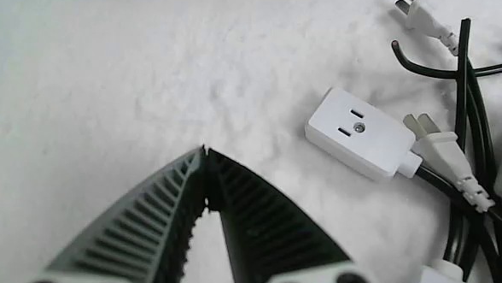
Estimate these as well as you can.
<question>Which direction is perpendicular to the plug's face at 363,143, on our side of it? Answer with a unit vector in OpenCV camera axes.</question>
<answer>x=-0.12, y=-0.36, z=-0.92</answer>
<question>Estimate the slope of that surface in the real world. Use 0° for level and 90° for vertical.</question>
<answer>2 degrees</answer>
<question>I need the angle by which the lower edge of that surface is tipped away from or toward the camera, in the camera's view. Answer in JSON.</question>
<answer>{"direction": "toward", "degrees": 22}</answer>
